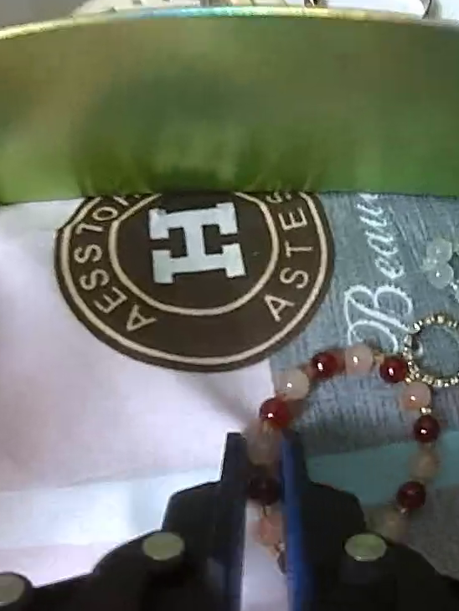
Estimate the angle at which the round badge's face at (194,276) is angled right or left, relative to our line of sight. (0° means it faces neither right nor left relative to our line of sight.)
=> 0 degrees
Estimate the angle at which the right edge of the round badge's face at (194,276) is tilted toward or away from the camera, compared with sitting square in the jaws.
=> Away from the camera by 6 degrees
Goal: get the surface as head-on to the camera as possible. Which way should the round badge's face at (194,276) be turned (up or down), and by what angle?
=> Turn it down by 29 degrees
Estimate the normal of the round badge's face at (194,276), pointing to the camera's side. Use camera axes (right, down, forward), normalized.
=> (0.06, -0.44, -0.90)
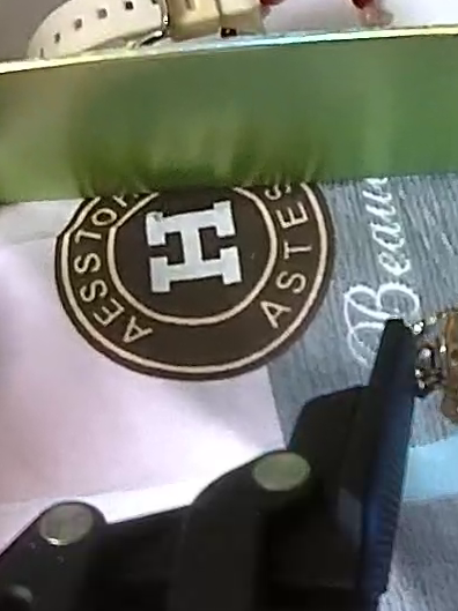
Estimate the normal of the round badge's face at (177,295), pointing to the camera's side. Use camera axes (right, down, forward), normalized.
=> (-0.10, -0.36, -0.93)
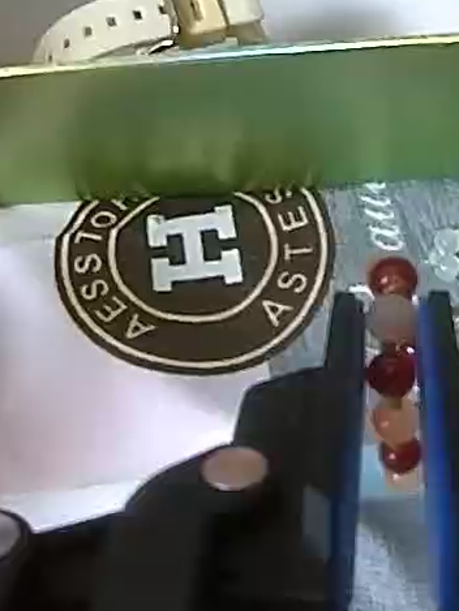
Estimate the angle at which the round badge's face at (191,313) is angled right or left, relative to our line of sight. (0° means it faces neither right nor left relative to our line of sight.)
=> Left by 6 degrees
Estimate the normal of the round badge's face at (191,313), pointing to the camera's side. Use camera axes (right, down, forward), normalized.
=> (-0.06, -0.40, -0.91)
